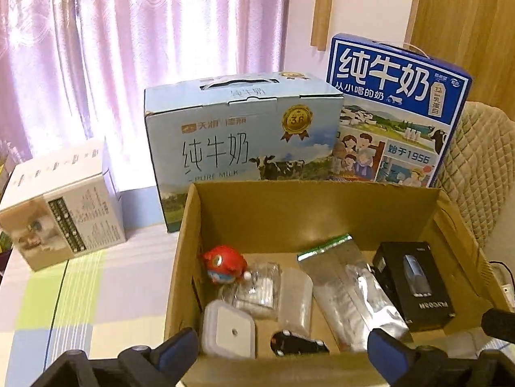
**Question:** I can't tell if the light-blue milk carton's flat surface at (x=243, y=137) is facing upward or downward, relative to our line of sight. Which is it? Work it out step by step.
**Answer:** Normal (right, down, forward): (0.32, 0.58, -0.75)
Result: downward

